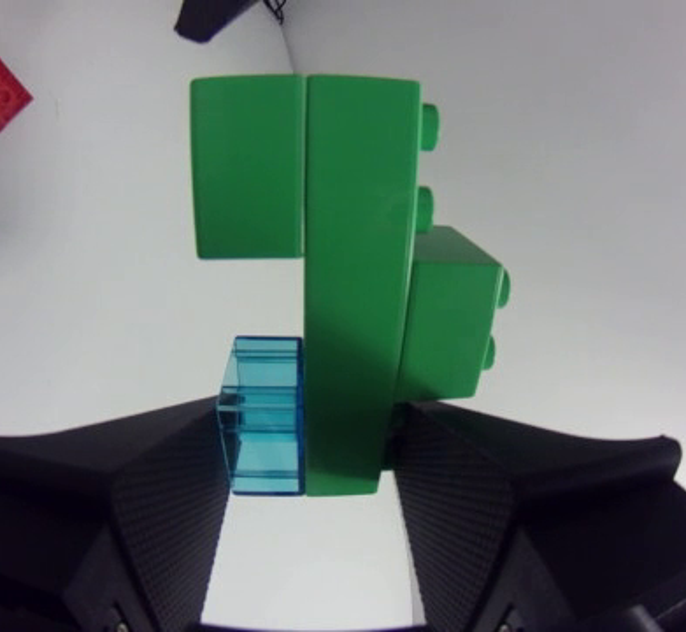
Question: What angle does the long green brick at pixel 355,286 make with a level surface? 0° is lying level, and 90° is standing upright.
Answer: 22 deg

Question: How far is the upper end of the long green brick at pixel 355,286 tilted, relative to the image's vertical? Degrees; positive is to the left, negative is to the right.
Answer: -3

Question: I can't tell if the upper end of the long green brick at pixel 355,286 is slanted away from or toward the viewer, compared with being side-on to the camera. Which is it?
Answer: Toward

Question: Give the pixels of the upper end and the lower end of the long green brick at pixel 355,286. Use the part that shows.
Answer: 362,77 and 340,496

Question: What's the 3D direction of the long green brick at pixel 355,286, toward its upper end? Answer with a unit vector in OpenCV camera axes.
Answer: [0.04, -0.90, -0.42]

